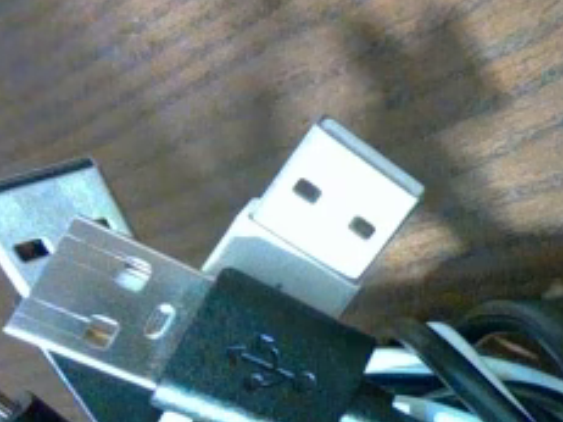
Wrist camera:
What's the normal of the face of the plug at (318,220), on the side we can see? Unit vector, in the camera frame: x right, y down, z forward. (-0.26, 0.11, -0.96)
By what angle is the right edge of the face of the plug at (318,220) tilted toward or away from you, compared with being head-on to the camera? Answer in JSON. {"direction": "toward", "degrees": 13}
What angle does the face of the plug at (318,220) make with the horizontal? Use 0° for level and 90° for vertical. 37 deg.
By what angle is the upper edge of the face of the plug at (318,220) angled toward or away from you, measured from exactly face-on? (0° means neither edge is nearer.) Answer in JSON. {"direction": "toward", "degrees": 7}
